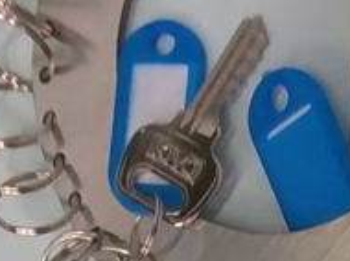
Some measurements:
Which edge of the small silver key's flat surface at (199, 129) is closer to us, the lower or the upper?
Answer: the lower edge
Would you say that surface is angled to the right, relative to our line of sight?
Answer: no
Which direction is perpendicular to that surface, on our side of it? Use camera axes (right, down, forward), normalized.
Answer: (-0.39, -0.35, -0.86)
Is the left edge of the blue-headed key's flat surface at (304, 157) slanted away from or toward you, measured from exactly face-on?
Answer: away from me
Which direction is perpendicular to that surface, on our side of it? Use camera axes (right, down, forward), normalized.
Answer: (-0.50, -0.07, -0.86)
